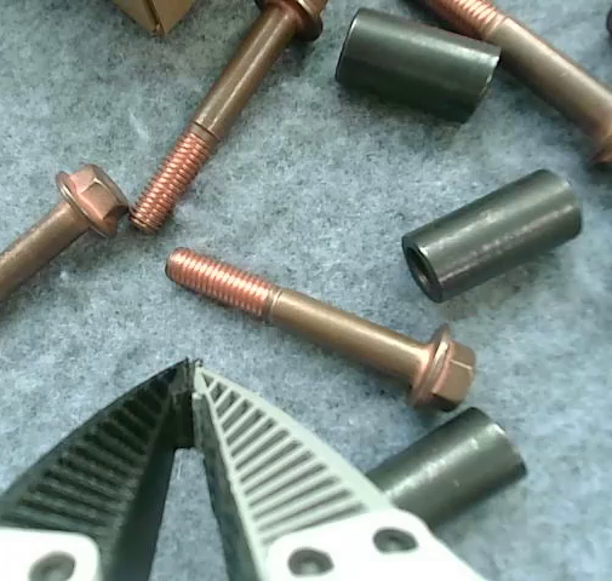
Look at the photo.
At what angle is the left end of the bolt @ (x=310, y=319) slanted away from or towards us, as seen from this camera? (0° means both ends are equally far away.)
Away by 7 degrees
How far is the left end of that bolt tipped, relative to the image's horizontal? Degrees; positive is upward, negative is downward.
23
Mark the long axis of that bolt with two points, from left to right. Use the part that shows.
(x=167, y=258) and (x=470, y=386)
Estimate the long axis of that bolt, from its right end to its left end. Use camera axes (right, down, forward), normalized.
[-0.92, -0.38, 0.13]
